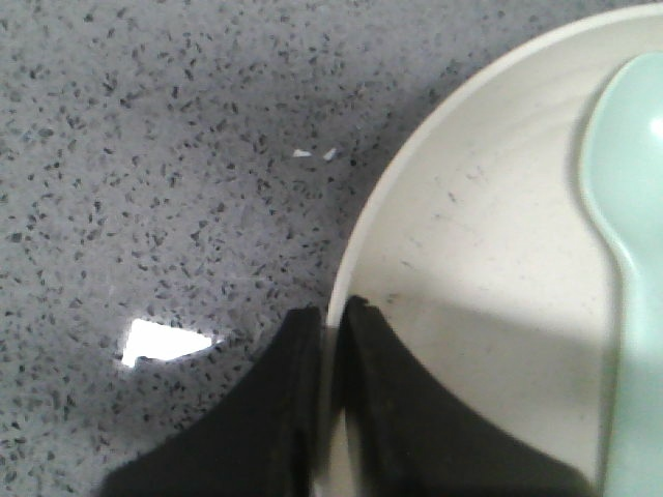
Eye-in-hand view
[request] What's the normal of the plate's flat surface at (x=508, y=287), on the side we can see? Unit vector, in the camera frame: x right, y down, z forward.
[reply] [0.06, 0.05, -1.00]
